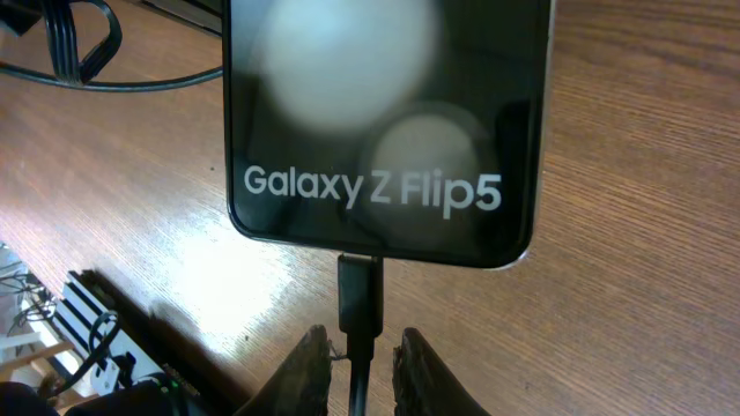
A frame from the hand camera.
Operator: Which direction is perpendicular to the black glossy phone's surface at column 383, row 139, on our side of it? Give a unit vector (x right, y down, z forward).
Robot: [-0.32, 0.13, -0.94]
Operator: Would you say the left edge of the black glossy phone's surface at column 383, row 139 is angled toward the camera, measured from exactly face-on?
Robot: No.
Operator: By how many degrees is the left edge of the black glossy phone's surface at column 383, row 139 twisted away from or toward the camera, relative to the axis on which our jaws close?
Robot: 19 degrees away.
